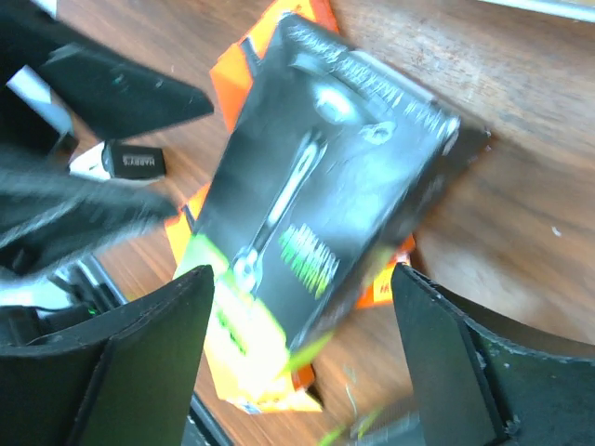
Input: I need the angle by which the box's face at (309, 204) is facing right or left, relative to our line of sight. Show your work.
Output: Normal (right, down, forward): x=-0.64, y=0.13, z=-0.76
Result: Left by 38 degrees
